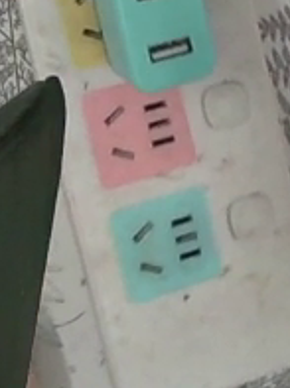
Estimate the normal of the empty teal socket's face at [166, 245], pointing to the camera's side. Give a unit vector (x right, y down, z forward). x=0.18, y=0.29, z=-0.94
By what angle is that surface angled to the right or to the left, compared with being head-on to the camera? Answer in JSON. {"direction": "right", "degrees": 12}
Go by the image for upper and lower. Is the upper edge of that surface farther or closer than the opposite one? Closer
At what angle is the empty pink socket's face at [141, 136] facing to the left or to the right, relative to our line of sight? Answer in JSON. {"direction": "right", "degrees": 10}
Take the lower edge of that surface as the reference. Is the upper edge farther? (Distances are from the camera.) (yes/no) No
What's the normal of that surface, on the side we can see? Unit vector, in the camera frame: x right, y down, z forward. x=0.17, y=0.29, z=-0.94
